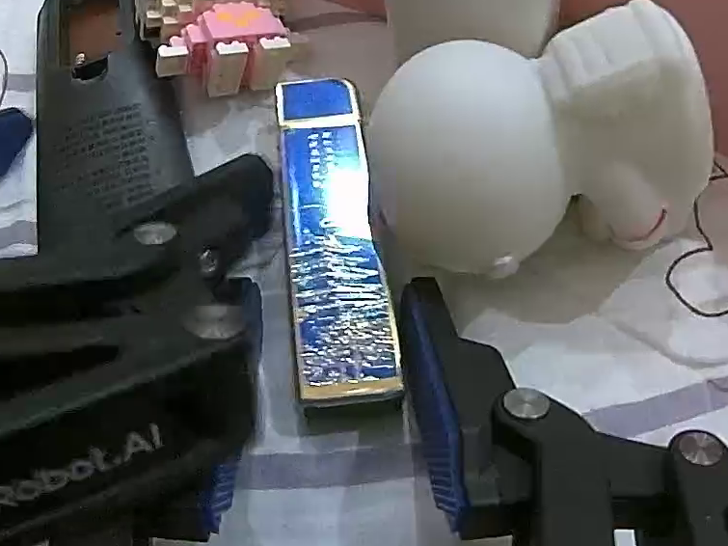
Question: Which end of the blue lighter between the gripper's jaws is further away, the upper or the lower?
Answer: upper

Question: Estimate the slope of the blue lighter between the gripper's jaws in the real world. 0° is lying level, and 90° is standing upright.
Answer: 0 degrees

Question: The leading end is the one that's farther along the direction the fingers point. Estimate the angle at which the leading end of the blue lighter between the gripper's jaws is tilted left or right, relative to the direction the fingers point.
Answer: 5 degrees left

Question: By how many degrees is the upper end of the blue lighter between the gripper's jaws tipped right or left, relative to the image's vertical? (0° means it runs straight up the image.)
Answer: 5 degrees left

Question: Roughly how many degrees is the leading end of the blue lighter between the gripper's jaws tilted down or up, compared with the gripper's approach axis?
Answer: 37 degrees up

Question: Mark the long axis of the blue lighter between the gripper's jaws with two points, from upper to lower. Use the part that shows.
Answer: 319,77 and 351,409

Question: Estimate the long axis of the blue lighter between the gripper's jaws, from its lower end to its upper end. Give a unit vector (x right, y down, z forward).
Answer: (-0.11, -0.89, 0.44)

